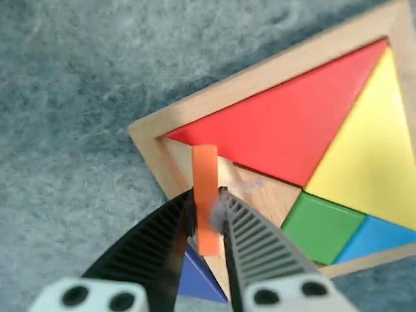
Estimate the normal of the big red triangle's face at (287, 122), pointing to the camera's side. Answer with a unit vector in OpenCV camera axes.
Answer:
(-0.07, 0.39, -0.92)
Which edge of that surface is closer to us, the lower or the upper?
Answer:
The upper edge
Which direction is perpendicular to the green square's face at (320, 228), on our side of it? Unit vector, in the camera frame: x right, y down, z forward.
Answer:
(-0.05, 0.40, -0.91)
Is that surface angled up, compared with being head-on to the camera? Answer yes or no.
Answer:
No
